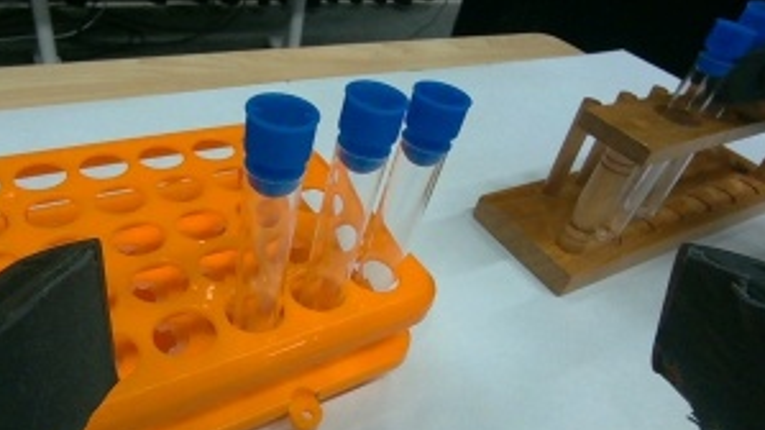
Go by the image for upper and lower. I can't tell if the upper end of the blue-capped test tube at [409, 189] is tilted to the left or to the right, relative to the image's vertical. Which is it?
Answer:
right
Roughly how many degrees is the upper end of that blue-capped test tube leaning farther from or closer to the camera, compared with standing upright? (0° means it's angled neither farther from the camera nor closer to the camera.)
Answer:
1° closer
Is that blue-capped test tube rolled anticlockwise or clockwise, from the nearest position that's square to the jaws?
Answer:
clockwise
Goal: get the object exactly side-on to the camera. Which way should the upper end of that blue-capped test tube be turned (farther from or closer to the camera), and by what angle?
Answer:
turn it 36° farther from the camera
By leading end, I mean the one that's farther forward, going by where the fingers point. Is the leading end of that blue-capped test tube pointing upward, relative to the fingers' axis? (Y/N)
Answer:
N
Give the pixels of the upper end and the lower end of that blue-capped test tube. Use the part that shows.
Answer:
[453, 86] and [367, 287]
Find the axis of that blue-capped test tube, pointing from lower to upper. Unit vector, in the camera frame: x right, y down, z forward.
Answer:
[0.29, -0.74, -0.61]
